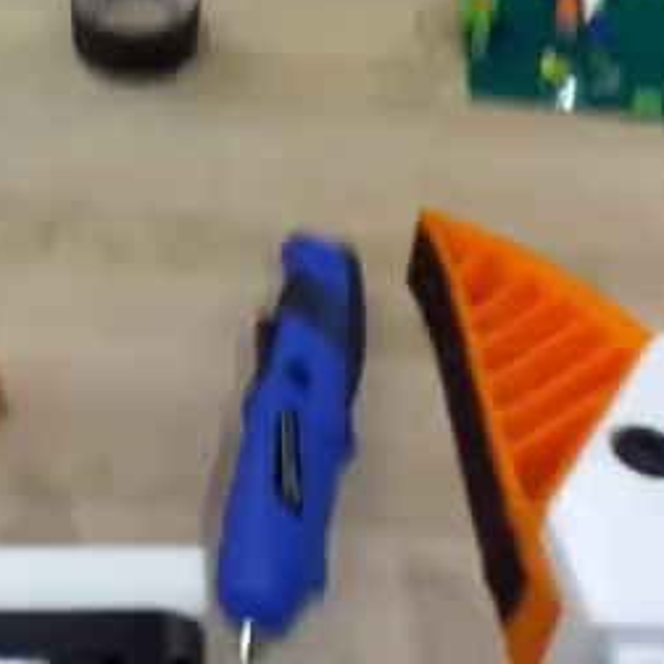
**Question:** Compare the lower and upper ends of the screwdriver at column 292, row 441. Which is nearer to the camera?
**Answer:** Lower

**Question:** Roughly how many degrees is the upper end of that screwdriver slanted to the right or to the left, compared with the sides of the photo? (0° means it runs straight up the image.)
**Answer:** Right by 12 degrees

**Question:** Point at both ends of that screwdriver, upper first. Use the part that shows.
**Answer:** column 333, row 239 and column 246, row 663

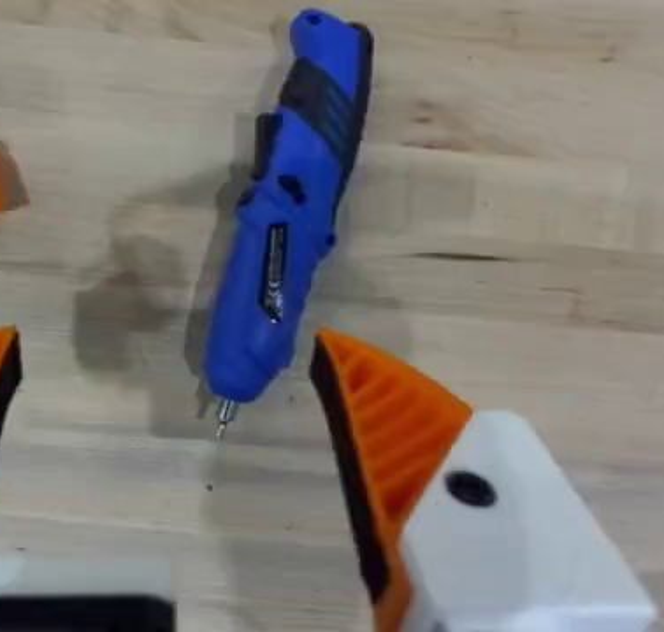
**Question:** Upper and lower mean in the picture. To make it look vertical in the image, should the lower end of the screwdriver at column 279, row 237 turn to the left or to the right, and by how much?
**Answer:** Turn it right by 17 degrees

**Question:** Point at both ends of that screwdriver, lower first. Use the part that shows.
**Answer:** column 220, row 438 and column 345, row 15

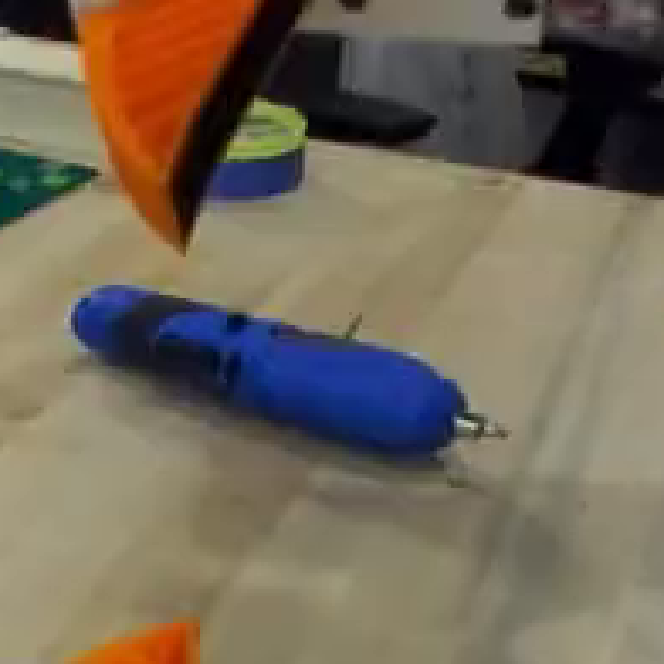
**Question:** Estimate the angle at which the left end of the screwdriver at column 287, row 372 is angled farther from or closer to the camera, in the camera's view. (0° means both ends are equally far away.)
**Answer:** Farther by 26 degrees

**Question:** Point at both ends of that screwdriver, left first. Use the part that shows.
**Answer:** column 74, row 308 and column 502, row 437

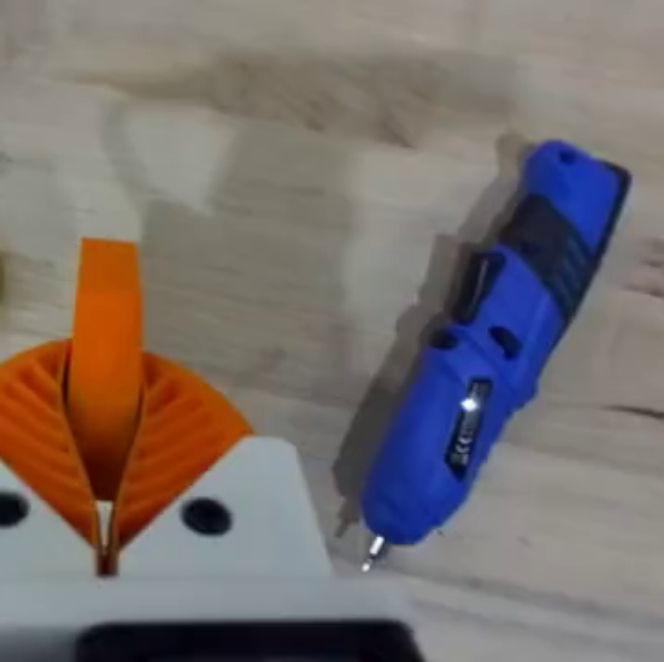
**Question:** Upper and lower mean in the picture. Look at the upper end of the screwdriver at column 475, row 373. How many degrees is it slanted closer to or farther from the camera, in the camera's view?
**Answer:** Closer by 4 degrees

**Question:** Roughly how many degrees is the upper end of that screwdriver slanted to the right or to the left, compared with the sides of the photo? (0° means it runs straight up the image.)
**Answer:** Right by 29 degrees

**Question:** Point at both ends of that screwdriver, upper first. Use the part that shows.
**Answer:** column 600, row 152 and column 364, row 571

